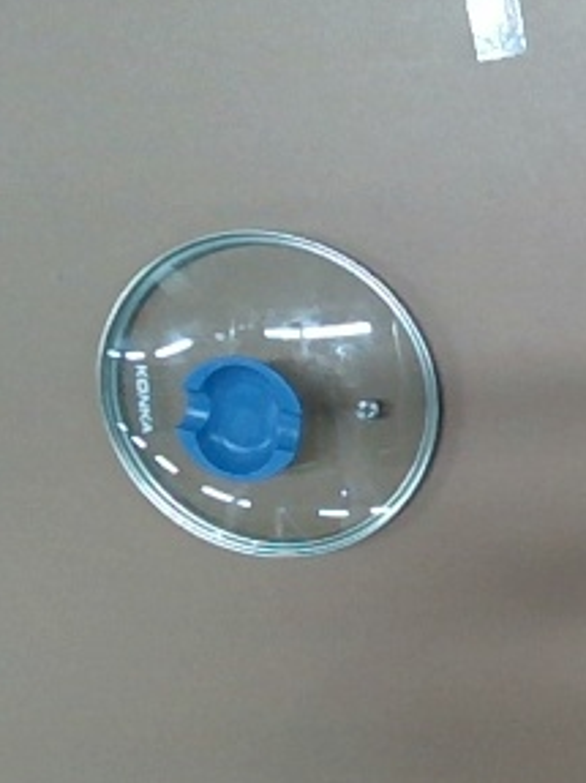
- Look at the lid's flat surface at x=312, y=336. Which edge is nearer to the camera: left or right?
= right
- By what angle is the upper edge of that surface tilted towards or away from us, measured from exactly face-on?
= towards by 11°
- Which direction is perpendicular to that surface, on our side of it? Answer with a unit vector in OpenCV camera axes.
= x=-0.31, y=0.22, z=-0.93
